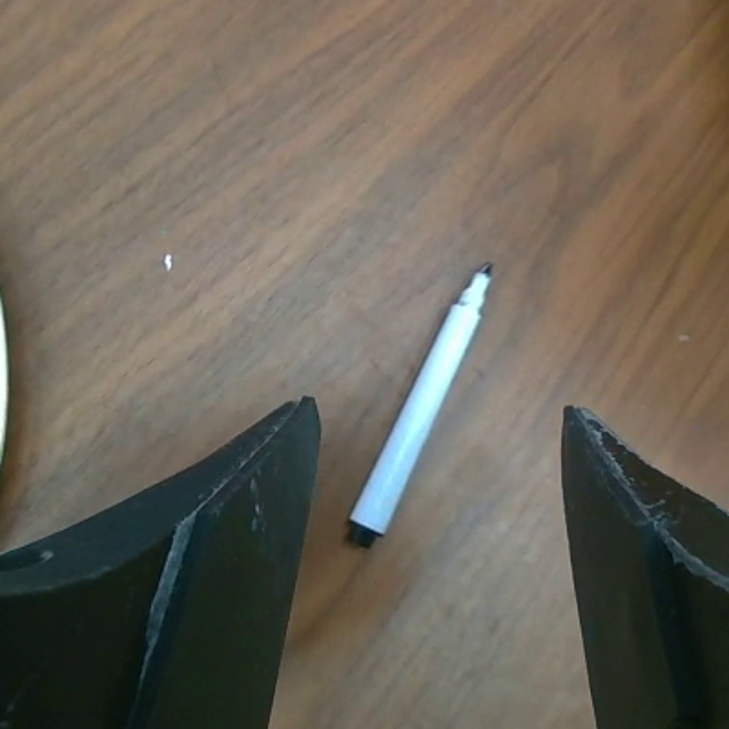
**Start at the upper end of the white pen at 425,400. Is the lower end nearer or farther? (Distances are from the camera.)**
nearer

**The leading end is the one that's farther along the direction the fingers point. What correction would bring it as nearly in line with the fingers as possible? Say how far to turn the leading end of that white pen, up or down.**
turn it down by 22°

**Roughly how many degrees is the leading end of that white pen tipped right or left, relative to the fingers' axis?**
right by 25°

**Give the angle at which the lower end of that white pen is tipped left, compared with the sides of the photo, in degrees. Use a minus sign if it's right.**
25

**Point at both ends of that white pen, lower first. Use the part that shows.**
357,544 and 489,264

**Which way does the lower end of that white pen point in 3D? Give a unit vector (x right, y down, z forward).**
[-0.44, 0.88, -0.17]

